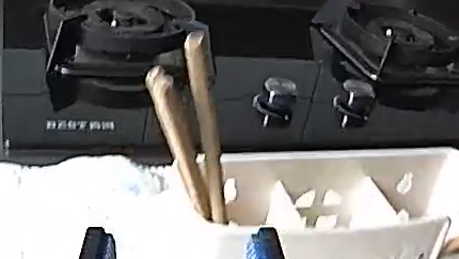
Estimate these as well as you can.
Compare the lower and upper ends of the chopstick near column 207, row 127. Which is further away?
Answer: The lower end
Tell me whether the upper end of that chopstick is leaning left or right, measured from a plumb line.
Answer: Left
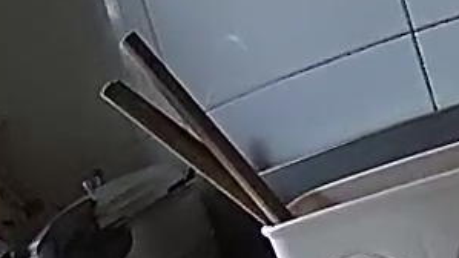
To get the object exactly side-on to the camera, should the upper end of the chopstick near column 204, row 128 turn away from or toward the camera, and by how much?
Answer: Turn it toward the camera by 5°
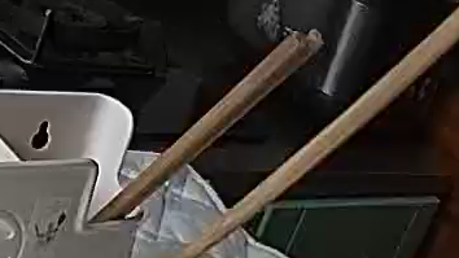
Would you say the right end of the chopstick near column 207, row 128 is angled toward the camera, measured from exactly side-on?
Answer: Yes
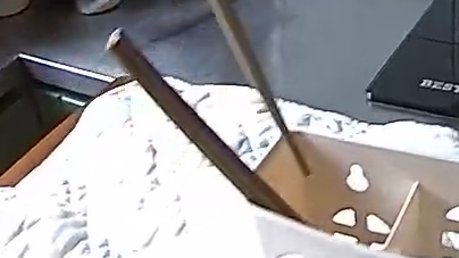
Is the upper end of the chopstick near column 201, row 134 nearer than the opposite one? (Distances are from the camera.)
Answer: Yes
